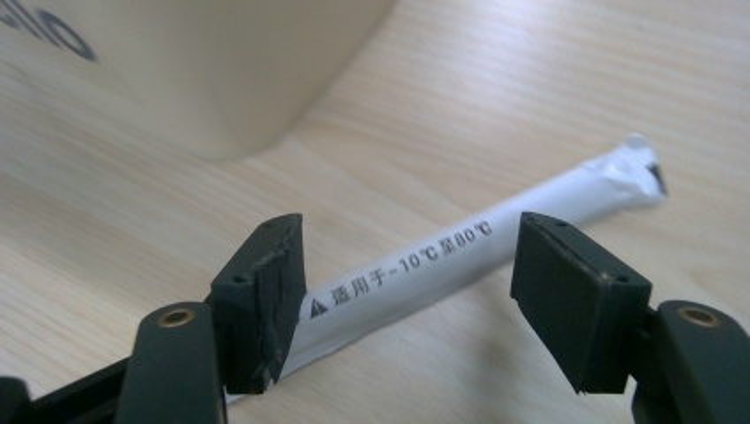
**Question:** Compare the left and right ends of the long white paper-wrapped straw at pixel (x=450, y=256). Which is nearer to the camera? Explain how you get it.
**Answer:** Ends: right (x=652, y=151); left (x=271, y=349)
Axis, left to right (right, down, forward): x=0.89, y=-0.41, z=0.22
Result: the left end

